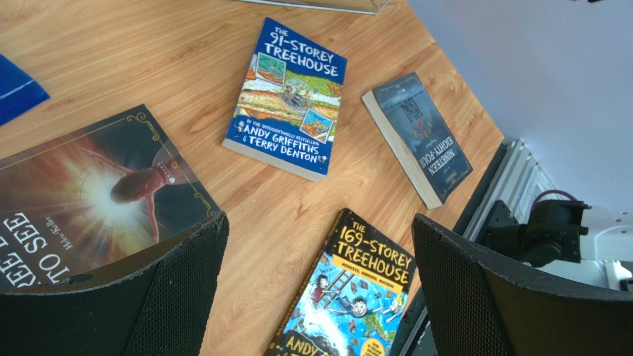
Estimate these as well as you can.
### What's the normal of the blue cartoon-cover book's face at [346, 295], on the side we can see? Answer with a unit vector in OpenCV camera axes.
(0.41, -0.35, -0.84)

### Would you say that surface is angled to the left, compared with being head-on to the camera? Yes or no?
No

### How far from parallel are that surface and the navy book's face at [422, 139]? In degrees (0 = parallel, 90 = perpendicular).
8 deg

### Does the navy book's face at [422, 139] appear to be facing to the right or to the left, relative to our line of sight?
Right

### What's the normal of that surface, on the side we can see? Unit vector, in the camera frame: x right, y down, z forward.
(0.53, -0.31, -0.79)

